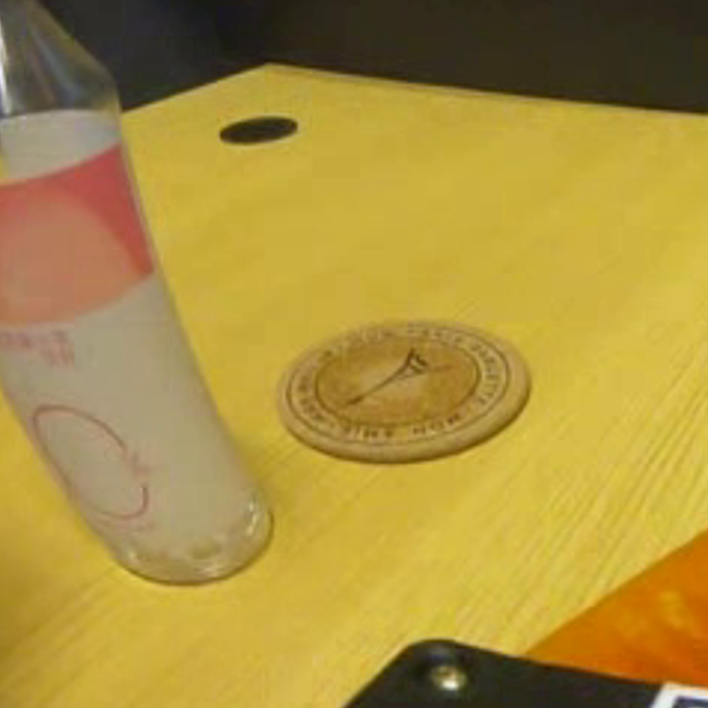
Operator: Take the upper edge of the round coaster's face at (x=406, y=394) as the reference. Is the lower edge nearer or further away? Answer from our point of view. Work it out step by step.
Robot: Normal (right, down, forward): (-0.26, -0.80, -0.54)
Result: Nearer
